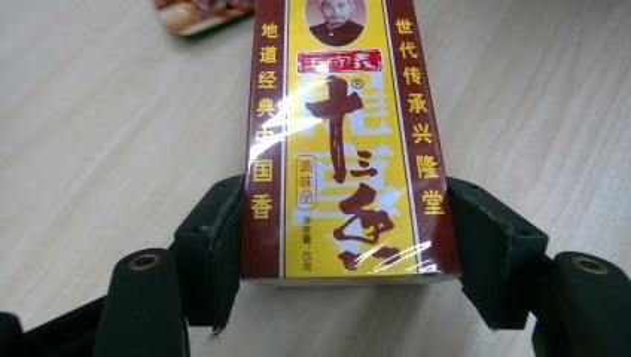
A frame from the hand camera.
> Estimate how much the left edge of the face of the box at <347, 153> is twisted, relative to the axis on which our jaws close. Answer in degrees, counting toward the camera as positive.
-1
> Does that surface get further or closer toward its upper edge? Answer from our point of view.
further
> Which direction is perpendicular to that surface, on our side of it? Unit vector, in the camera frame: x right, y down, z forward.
[-0.02, -0.35, -0.93]
